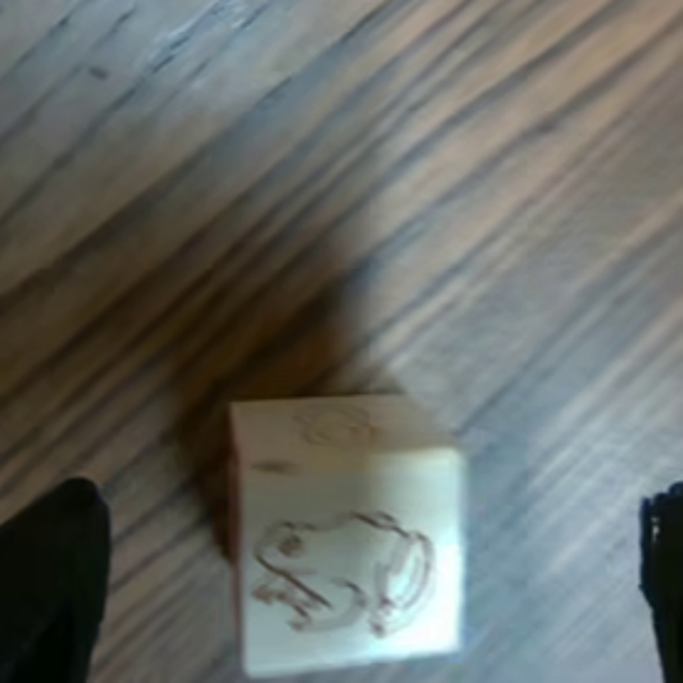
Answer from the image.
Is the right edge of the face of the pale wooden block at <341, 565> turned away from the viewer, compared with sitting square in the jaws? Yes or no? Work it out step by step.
Normal (right, down, forward): x=0.19, y=0.21, z=-0.96
Line between the fingertips: x=1.00, y=0.01, z=-0.04
Result: Yes.
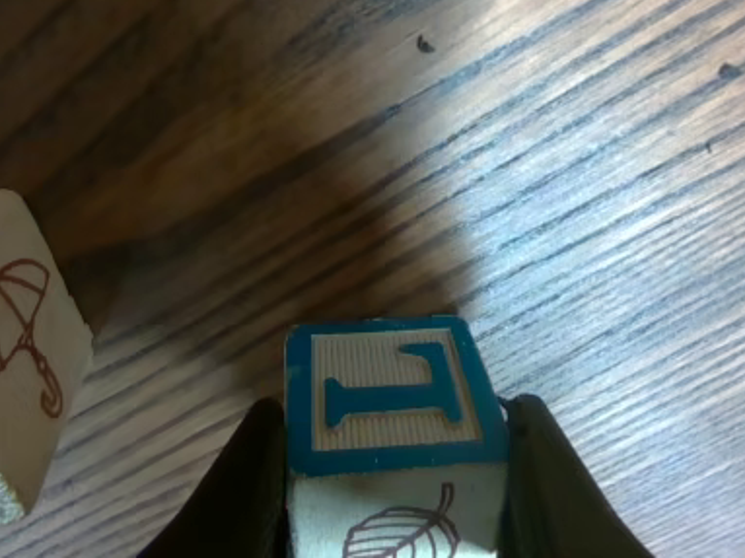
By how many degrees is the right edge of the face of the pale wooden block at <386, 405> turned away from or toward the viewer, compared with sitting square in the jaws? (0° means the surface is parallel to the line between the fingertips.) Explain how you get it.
Normal (right, down, forward): x=-0.02, y=-0.80, z=-0.60
Line between the fingertips: x=1.00, y=0.01, z=-0.02
Result: Toward by 1°.
